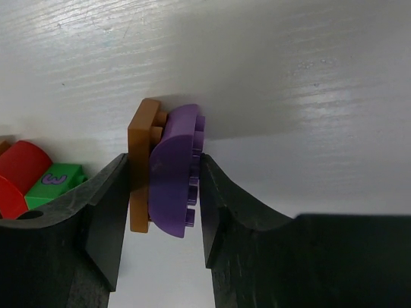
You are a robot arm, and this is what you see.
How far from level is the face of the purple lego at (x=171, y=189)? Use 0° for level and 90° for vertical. 2 degrees
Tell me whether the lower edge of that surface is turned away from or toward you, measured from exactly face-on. away from me
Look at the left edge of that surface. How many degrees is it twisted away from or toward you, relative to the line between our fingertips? away from me by 8 degrees
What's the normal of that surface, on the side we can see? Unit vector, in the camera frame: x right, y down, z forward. x=-0.06, y=0.56, z=-0.82
